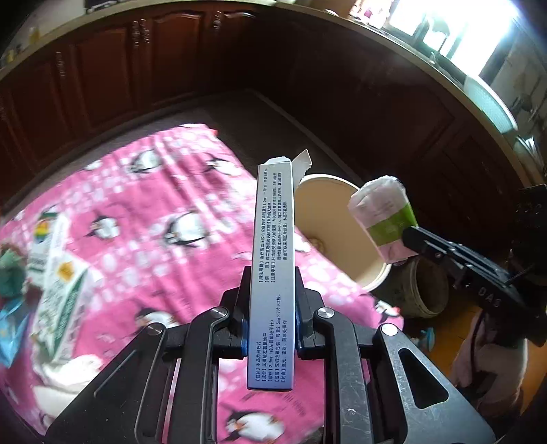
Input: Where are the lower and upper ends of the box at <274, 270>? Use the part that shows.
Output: <271, 390> and <276, 149>
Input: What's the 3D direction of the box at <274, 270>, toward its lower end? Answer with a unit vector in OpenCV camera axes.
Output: x=-0.02, y=0.88, z=-0.47
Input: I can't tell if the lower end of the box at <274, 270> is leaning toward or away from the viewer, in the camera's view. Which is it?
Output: toward
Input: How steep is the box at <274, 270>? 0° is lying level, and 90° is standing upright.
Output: 2°
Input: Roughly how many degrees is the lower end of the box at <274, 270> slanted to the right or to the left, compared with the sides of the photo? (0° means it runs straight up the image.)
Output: 1° left
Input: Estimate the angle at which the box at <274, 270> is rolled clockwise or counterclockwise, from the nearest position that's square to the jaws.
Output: 2° CW
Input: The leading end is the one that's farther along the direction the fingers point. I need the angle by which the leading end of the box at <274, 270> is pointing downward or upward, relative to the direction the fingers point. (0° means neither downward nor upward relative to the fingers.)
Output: 47° up
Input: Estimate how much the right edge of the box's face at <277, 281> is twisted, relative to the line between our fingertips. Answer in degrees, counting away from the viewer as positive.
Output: -7
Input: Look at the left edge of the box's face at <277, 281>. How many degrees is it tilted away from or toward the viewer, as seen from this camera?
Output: 5° away
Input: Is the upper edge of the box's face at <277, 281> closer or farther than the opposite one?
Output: farther
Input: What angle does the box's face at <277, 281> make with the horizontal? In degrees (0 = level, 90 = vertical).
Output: 18°
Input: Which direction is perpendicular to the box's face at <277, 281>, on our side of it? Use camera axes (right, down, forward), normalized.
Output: x=-0.09, y=-0.46, z=-0.88
